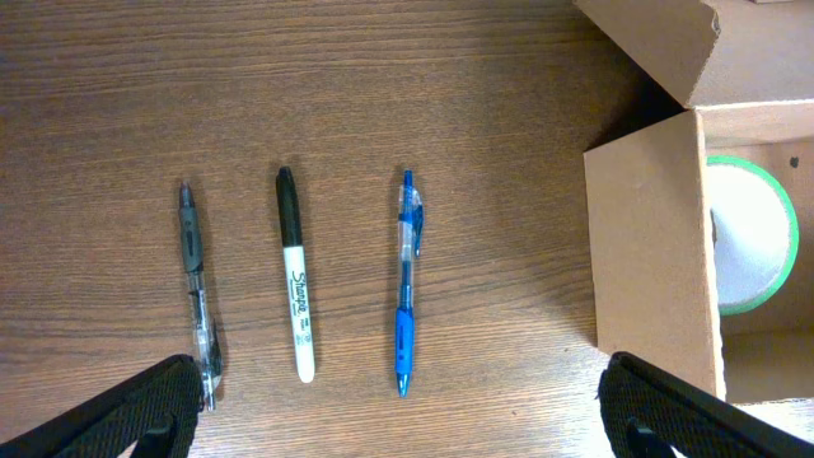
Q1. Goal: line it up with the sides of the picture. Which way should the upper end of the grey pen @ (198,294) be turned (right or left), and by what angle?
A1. turn it right by 9°

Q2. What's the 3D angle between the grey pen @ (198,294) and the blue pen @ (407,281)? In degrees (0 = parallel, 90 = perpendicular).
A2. 12°

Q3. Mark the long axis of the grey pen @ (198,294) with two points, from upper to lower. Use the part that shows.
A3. (182,182) and (216,409)

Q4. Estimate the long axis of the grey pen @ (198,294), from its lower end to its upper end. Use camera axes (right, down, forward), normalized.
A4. [-0.15, -0.99, 0.01]

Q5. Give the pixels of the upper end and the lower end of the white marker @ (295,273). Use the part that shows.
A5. (284,167) and (307,382)

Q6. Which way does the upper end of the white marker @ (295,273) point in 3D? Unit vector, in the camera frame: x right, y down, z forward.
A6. [-0.11, -0.99, 0.01]

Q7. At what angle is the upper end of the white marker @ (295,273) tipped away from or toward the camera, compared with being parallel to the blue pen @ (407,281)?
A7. toward by 1°

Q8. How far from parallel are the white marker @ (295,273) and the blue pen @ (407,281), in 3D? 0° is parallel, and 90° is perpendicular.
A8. 10°

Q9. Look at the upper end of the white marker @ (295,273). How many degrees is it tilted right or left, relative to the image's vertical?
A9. left by 6°

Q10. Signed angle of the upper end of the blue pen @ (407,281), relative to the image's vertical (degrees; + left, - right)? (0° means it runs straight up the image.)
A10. -3

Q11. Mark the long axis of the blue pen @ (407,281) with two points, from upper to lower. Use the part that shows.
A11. (412,171) and (401,397)

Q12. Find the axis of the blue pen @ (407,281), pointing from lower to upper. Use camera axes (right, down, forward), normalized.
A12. [0.05, -1.00, 0.07]

